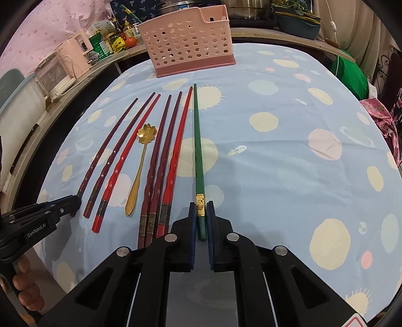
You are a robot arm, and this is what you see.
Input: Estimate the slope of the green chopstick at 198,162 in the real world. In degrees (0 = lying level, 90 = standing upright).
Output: 1 degree
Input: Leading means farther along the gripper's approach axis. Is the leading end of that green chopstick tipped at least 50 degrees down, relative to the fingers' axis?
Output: no
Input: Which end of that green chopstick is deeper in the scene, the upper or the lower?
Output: the upper end
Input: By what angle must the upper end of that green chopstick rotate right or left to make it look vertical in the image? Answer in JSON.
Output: {"turn": "right", "degrees": 3}
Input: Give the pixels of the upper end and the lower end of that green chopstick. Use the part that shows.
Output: 195,83 and 202,241
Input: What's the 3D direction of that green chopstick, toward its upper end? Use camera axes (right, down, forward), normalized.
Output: (-0.05, -0.80, 0.59)
